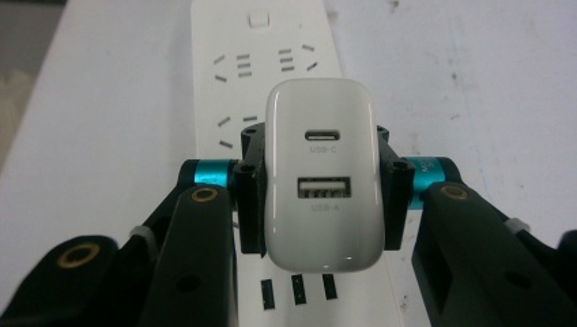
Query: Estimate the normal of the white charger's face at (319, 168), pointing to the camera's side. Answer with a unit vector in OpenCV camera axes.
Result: x=-0.06, y=-0.21, z=-0.98
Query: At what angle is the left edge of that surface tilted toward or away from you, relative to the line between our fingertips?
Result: 4 degrees away
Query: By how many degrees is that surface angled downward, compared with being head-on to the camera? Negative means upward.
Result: -11
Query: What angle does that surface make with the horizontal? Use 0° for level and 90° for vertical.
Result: 9 degrees
